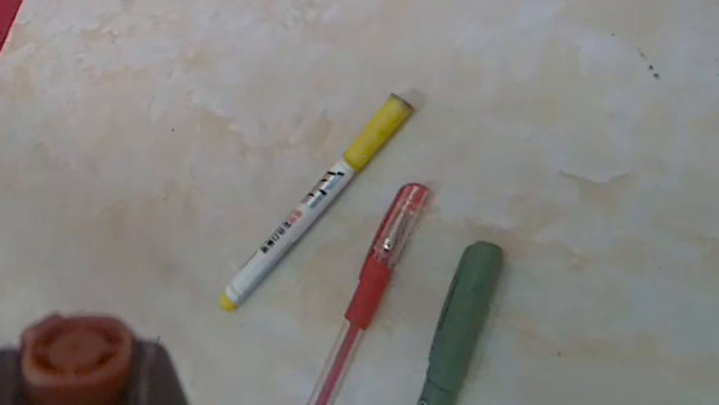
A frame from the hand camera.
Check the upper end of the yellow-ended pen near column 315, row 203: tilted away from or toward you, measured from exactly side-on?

Toward.

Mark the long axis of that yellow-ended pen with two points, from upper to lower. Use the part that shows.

column 407, row 100 and column 222, row 306

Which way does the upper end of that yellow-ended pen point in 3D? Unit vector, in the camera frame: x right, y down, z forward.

[0.67, -0.69, -0.26]

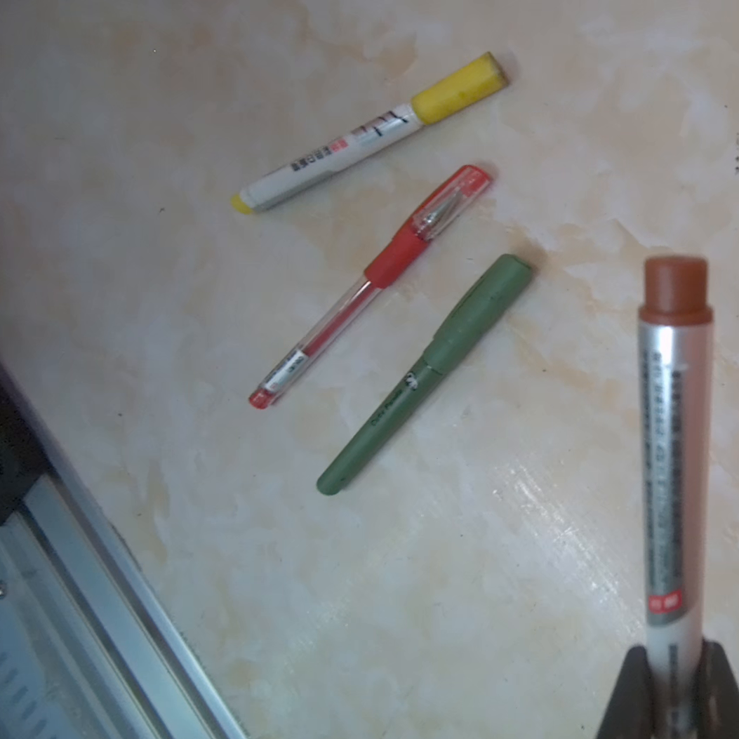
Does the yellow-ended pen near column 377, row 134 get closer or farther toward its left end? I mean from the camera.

Farther.

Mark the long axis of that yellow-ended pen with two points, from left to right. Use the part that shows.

column 235, row 209 and column 501, row 68

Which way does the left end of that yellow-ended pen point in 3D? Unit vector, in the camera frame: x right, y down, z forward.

[-0.69, 0.33, 0.64]

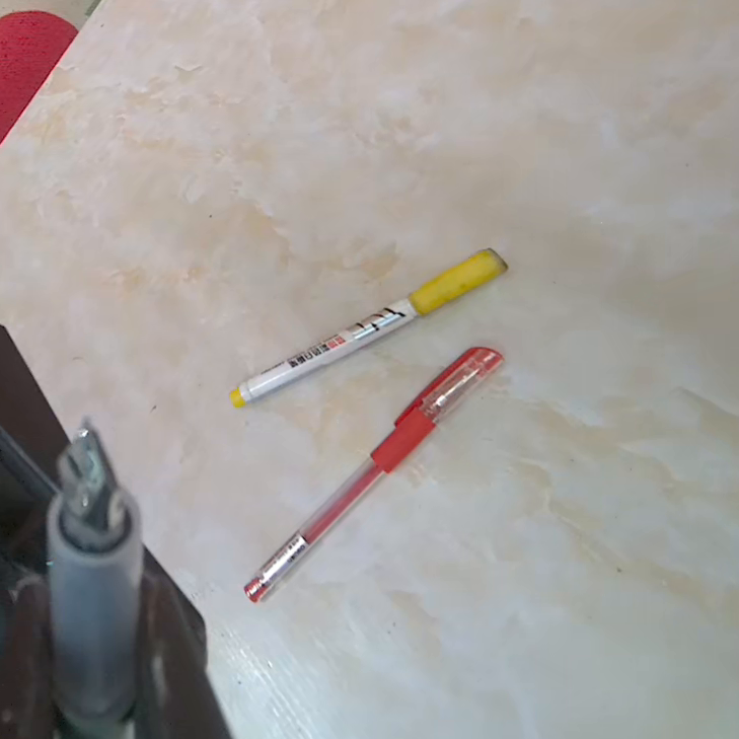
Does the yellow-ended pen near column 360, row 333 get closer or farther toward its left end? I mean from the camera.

Farther.

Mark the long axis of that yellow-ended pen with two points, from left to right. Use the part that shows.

column 232, row 400 and column 503, row 259

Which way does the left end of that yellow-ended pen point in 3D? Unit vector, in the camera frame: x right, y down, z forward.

[-0.87, 0.45, 0.20]

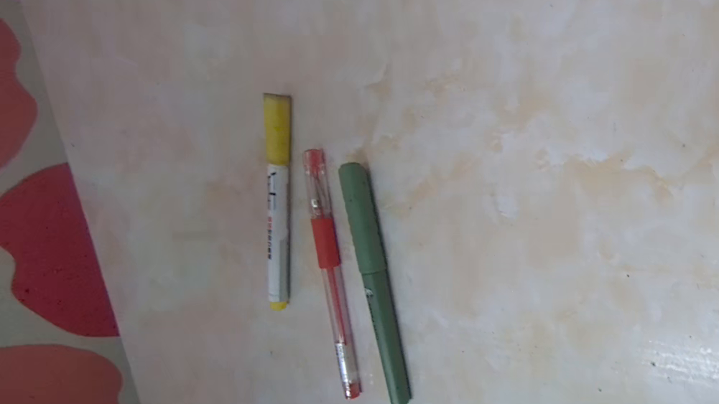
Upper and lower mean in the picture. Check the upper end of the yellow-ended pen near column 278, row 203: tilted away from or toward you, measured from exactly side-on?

Toward.

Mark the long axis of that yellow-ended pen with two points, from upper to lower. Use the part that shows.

column 277, row 94 and column 278, row 309

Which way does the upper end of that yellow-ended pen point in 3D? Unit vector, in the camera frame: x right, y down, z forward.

[0.06, -0.91, -0.40]

